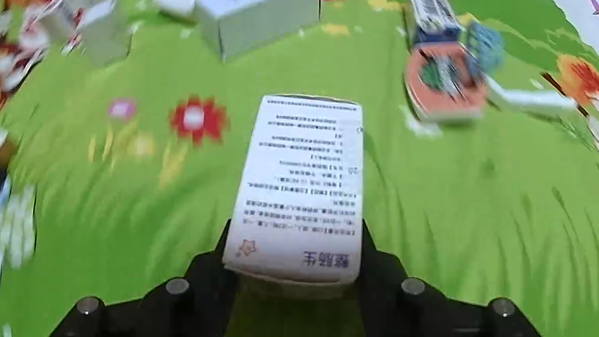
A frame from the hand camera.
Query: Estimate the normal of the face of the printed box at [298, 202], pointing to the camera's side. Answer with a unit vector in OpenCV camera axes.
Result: (-0.01, -0.54, -0.84)
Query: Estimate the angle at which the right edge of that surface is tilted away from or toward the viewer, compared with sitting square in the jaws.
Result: Toward by 1°
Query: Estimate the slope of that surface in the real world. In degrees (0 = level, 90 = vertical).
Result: 1°
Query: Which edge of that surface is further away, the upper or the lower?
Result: Upper
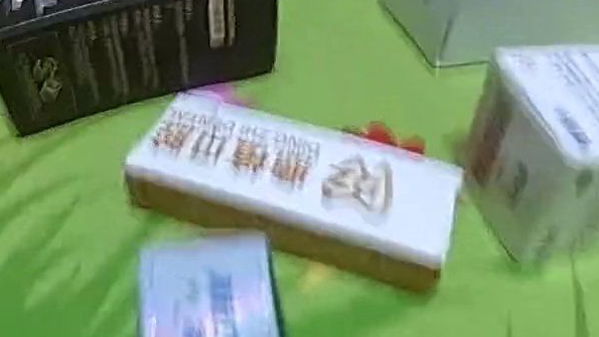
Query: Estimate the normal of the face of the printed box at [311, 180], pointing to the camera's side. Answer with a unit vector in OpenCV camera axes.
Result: (0.04, -0.66, -0.75)
